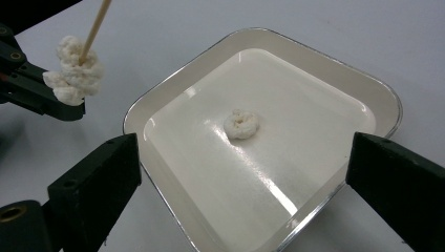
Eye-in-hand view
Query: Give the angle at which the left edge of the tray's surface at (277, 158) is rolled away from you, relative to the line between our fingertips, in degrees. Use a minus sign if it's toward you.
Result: 14
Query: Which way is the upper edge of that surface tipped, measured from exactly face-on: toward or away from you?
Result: Away
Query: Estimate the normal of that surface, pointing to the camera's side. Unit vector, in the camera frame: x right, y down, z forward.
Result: x=-0.24, y=-0.56, z=-0.79
